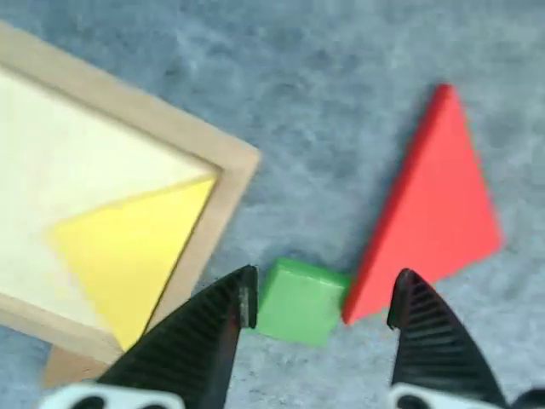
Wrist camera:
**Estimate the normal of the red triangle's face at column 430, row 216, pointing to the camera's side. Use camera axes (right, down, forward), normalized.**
[0.08, 0.41, -0.91]

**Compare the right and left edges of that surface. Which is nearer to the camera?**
Left.

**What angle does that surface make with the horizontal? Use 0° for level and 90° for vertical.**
6°.

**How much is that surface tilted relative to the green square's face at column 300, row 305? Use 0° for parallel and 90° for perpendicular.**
3°.

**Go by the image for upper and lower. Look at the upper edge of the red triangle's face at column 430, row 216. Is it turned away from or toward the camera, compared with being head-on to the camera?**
Toward.

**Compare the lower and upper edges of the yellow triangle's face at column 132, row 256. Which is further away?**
Lower.

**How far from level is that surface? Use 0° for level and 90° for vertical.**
0°.

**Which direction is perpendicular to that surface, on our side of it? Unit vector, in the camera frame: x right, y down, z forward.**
[-0.03, 0.40, -0.92]

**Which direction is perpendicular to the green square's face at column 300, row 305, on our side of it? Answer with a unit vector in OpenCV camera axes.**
[0.03, 0.40, -0.91]

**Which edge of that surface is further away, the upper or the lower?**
Lower.

